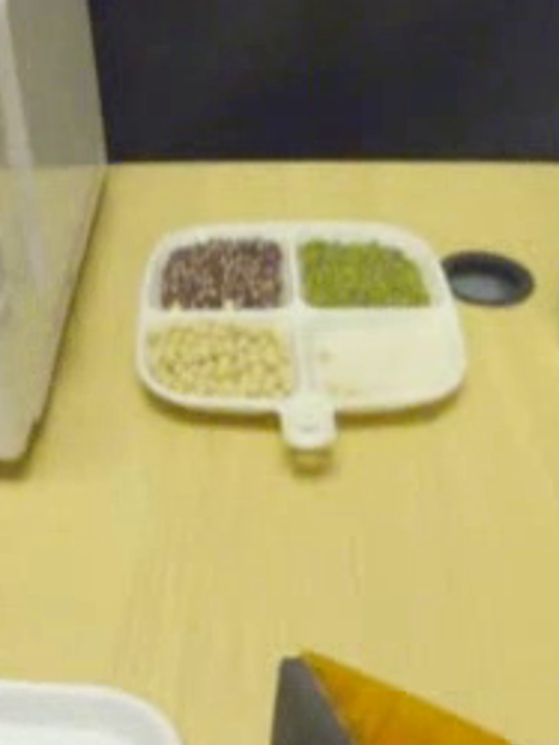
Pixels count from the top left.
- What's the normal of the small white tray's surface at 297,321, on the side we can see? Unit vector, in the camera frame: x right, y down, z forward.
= [-0.01, -0.76, -0.65]
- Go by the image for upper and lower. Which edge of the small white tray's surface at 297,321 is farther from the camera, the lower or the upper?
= upper
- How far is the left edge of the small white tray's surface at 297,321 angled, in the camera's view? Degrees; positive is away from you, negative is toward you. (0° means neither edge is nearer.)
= 0
